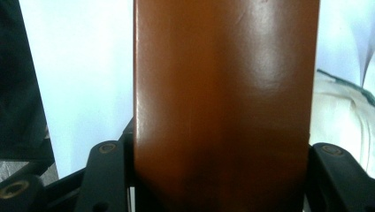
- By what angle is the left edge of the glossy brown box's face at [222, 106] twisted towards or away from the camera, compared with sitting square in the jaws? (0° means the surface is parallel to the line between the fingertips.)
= 2 degrees away from the camera
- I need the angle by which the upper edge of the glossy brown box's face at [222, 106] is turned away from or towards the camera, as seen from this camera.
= 7 degrees towards the camera
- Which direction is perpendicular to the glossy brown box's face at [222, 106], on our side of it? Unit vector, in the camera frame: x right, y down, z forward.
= (-0.03, 0.12, -0.99)
